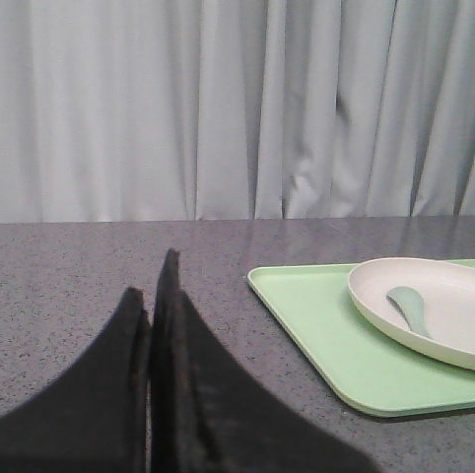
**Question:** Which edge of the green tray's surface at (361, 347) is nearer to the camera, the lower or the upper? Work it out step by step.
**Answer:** Normal (right, down, forward): x=0.10, y=-0.93, z=-0.34
Result: The lower edge.

